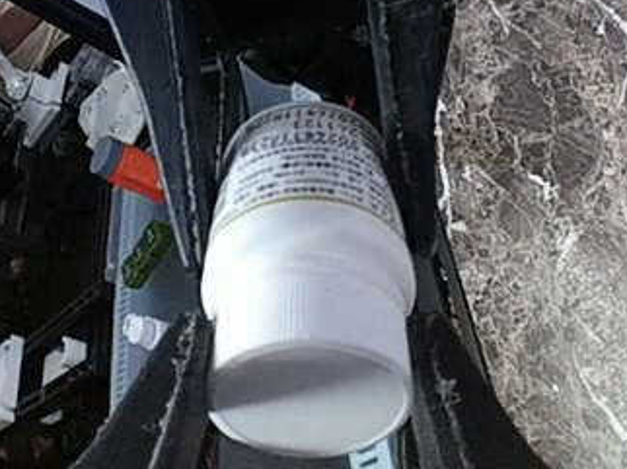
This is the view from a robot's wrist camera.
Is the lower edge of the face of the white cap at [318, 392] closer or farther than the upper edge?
Farther.
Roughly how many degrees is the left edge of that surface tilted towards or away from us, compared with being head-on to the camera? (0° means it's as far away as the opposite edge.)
Towards us by 1 deg.
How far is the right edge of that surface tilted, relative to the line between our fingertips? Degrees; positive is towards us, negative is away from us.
0
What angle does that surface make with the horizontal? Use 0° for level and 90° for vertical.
71 deg.
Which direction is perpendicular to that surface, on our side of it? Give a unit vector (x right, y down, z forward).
(0.00, 0.58, -0.82)
